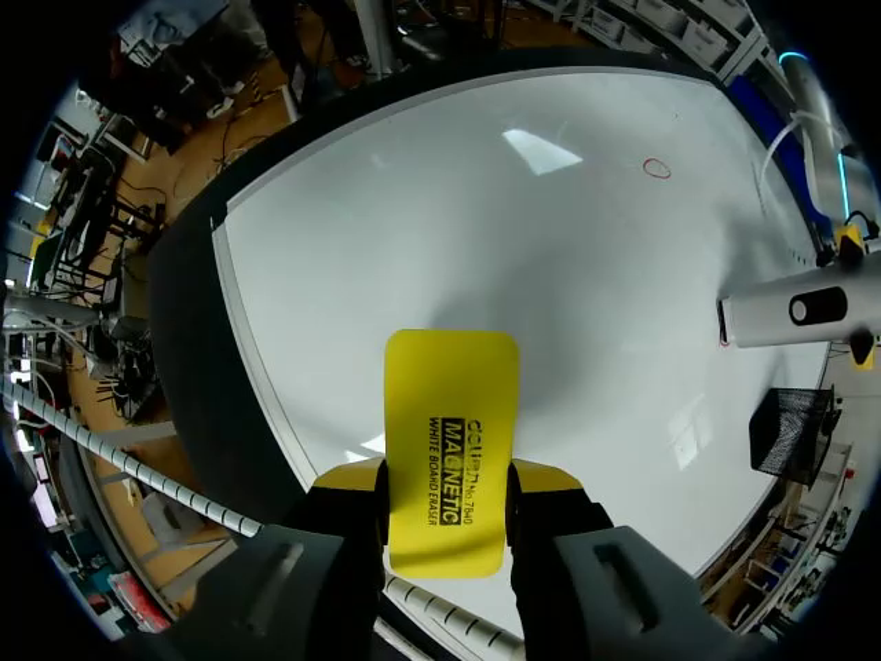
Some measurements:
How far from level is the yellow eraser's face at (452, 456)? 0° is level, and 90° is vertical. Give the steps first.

Normal (right, down, forward): [-0.03, -0.10, -1.00]
Up: [-0.05, -0.11, -0.99]
Result: 1 degree

